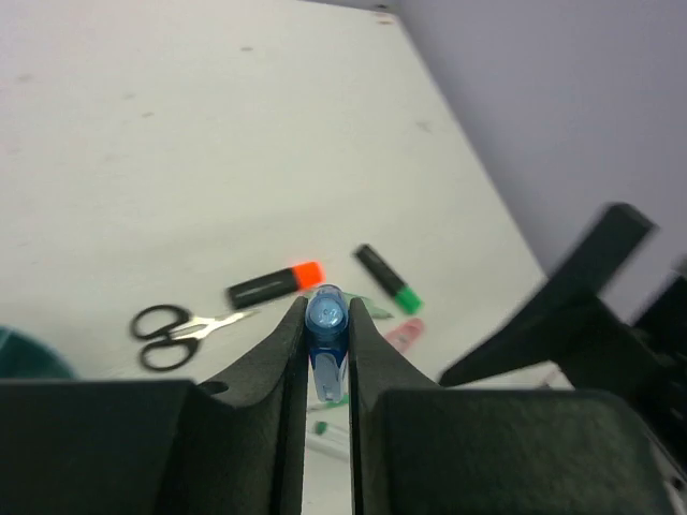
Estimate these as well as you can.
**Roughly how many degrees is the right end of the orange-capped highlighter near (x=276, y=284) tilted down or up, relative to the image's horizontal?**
17° up

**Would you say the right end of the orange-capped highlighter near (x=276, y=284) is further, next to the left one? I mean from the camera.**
Yes

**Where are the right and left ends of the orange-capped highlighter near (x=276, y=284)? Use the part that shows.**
(x=322, y=270) and (x=229, y=299)

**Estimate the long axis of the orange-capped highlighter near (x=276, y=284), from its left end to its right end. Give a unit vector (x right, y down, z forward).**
x=0.80, y=-0.24, z=0.55

